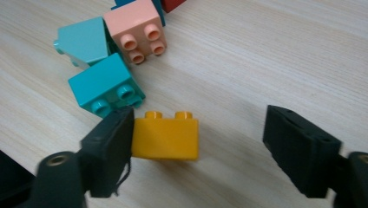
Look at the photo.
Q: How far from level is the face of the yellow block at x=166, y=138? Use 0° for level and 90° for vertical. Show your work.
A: Normal (right, down, forward): (-0.05, -0.27, -0.96)
Up: (-0.07, -0.32, -0.94)
Result: 3°
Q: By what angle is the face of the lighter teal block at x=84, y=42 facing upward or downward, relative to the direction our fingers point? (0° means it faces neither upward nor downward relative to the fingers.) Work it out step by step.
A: Normal (right, down, forward): (-0.07, -0.32, -0.95)
Fingers: (-0.01, -0.29, 0.96)
Result: 36° up
